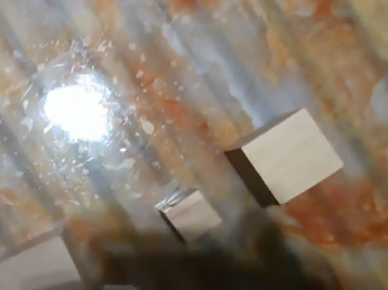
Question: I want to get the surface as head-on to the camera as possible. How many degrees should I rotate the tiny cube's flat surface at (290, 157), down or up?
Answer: turn it down by 2 degrees

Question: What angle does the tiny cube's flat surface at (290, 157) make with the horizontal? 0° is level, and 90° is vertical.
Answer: 1 degree

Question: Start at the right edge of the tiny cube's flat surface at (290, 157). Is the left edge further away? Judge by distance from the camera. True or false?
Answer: false

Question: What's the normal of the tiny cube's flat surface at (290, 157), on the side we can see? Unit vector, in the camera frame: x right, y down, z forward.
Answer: [0.21, -0.06, -0.98]

